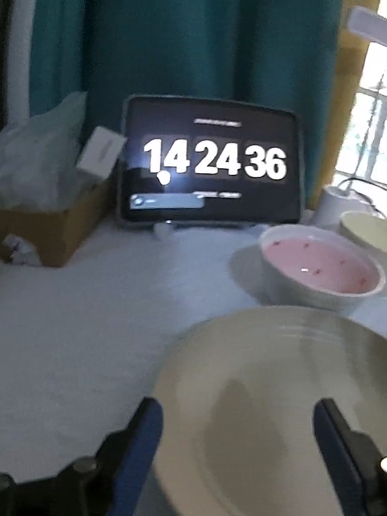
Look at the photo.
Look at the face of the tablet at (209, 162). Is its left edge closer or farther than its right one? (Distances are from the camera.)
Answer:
closer
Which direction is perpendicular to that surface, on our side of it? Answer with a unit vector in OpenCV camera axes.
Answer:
x=0.18, y=0.03, z=-0.98
